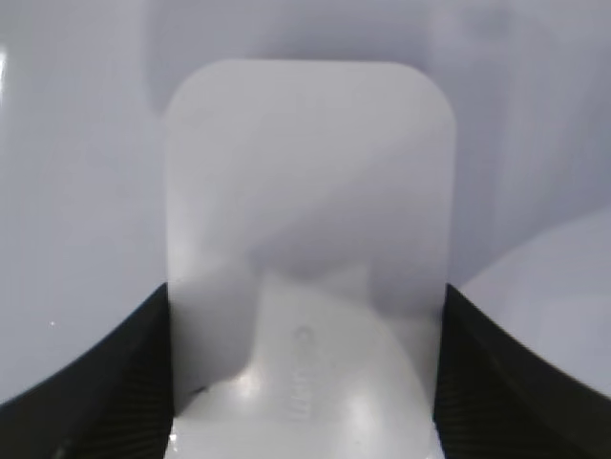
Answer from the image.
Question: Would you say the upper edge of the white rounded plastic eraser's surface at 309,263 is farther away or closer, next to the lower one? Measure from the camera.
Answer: Closer.

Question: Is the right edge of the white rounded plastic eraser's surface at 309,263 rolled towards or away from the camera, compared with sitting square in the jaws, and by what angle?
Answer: 0°.

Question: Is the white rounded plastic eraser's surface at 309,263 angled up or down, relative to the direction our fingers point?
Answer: Up.

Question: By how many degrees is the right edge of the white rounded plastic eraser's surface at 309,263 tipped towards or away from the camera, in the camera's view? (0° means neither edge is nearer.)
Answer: Away from the camera by 2°.

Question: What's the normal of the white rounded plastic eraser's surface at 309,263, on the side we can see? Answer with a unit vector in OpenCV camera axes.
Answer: [0.02, 0.20, -0.98]

